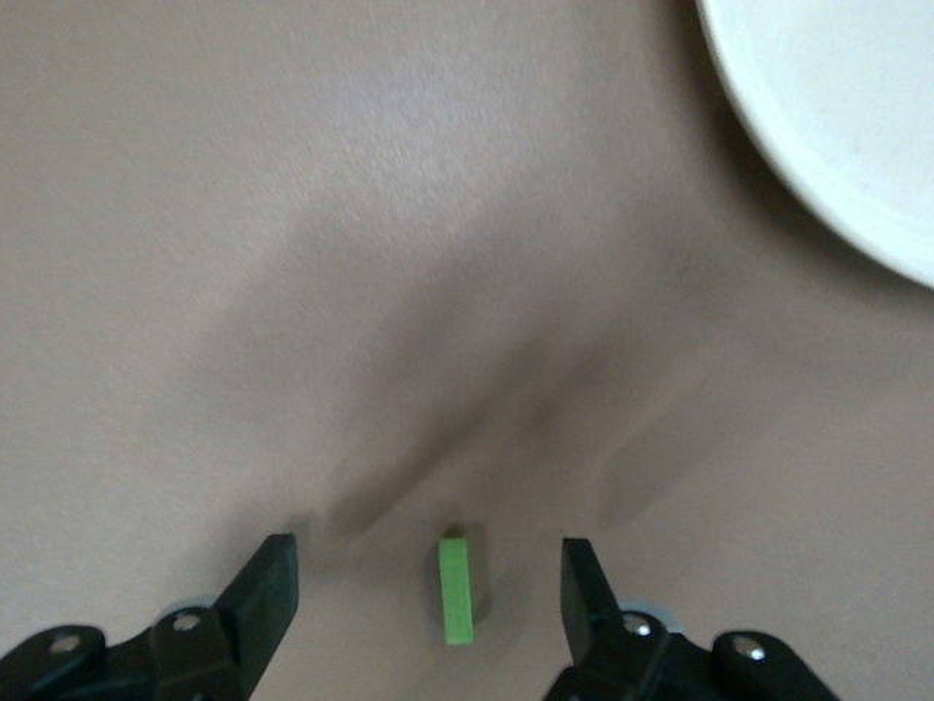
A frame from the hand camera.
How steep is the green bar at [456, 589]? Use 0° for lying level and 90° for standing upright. 8 degrees
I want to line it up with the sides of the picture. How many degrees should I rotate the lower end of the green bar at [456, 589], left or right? turn it left by 5 degrees
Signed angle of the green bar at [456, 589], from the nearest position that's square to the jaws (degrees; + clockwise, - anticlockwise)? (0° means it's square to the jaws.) -4
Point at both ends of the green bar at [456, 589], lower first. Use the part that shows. [460, 644] and [451, 537]
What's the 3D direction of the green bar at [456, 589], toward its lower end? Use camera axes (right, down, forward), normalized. x=0.08, y=1.00, z=0.01
